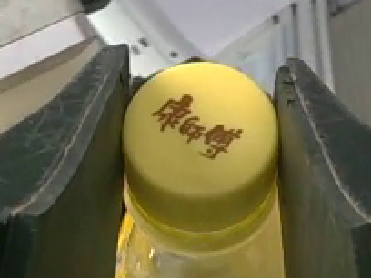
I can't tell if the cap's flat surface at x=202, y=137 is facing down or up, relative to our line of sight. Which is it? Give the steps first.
Normal (right, down, forward): (-0.02, -0.39, -0.92)
Result: up

